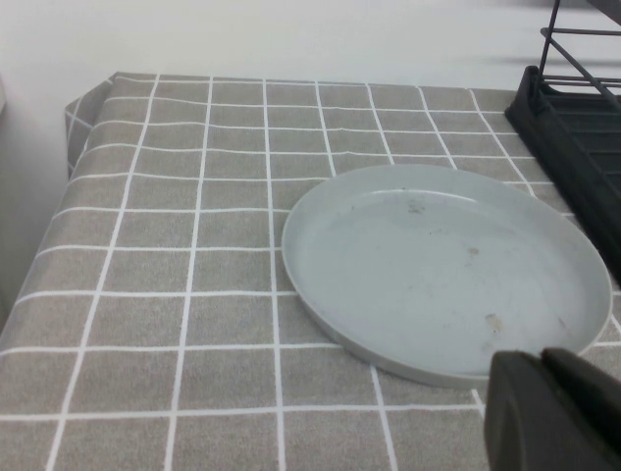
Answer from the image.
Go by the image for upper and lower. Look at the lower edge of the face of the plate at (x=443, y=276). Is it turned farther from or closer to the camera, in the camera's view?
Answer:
Closer to the camera
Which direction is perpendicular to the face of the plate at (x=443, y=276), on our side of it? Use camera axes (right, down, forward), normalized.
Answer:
[0.06, -0.78, -0.63]
